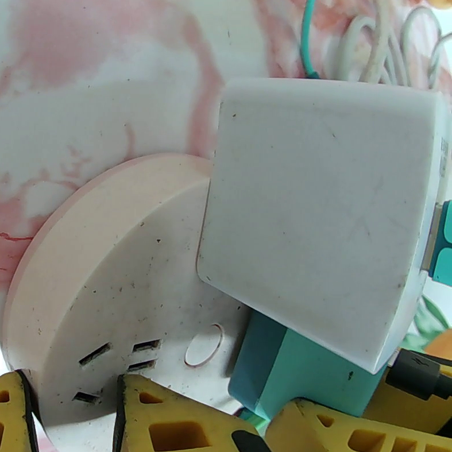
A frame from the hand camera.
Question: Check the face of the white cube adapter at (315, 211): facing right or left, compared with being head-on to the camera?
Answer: Left

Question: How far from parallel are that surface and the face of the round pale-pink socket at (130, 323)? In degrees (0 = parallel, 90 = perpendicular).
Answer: 84°

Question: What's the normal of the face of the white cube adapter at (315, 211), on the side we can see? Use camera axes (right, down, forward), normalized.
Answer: [-0.62, 0.10, -0.78]

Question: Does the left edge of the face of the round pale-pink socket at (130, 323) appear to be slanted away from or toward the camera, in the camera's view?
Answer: Toward the camera

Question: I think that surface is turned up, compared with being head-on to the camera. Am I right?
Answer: No

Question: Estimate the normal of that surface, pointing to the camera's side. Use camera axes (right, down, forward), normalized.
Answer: [0.71, 0.29, -0.65]

